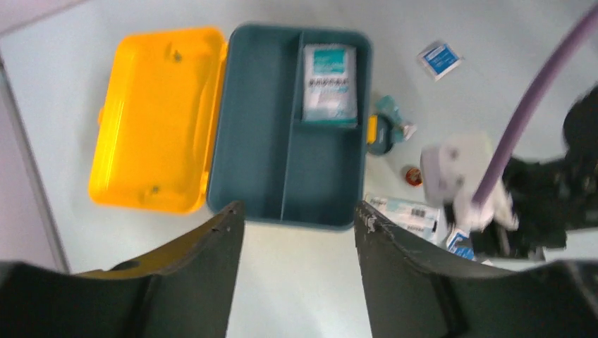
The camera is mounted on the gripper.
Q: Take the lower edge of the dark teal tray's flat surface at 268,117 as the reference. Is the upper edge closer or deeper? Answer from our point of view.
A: deeper
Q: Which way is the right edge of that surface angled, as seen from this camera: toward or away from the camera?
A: toward
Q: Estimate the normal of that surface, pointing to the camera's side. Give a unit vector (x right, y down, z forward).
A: [-0.10, -0.14, -0.99]
